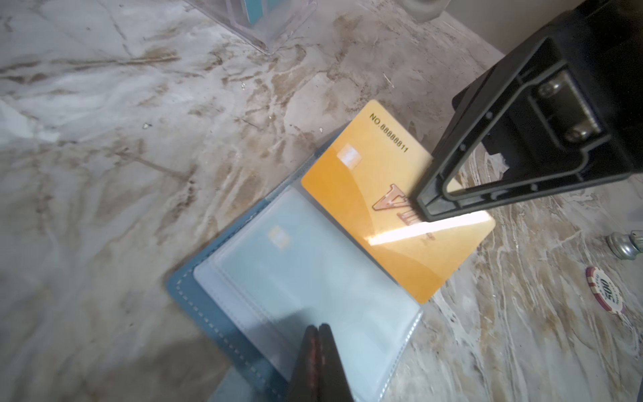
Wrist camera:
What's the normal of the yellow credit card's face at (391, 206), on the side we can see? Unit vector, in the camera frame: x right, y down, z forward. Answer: [-0.01, -0.04, -1.00]
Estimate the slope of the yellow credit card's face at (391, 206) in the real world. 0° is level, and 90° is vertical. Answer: 33 degrees.
